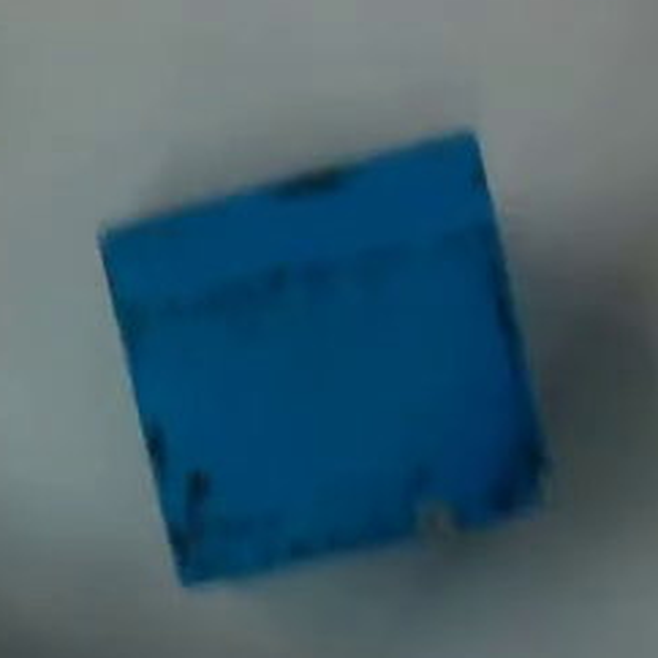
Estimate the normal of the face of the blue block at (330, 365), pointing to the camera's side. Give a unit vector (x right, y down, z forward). x=0.02, y=-0.22, z=-0.98
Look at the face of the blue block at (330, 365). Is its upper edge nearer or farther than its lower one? Farther
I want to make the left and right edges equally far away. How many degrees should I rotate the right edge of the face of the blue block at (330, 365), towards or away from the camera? Turn it towards the camera by 1°
